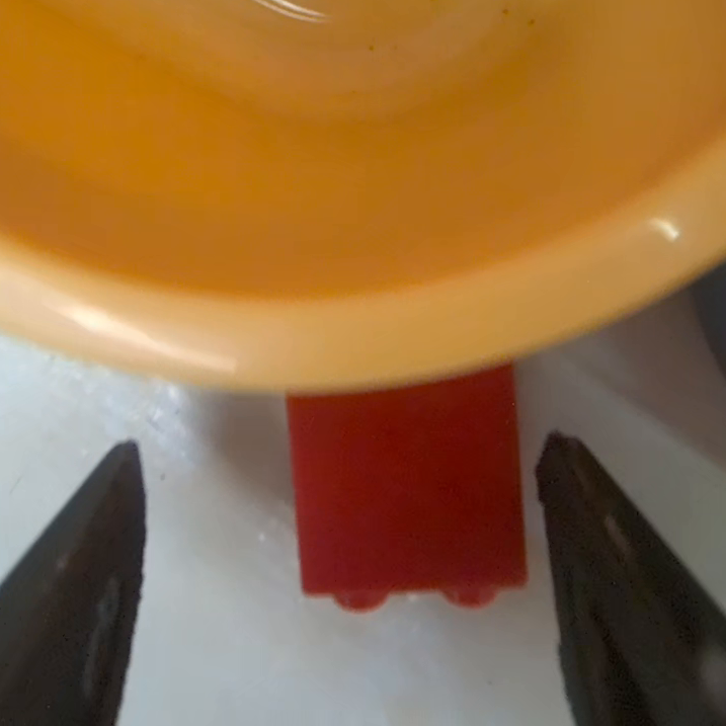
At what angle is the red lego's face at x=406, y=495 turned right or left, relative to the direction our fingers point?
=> Left by 5°
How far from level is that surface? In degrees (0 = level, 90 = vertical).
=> 3°
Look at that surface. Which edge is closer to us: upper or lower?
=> The upper edge
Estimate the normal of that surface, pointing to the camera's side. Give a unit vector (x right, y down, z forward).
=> [-0.04, 0.35, -0.94]
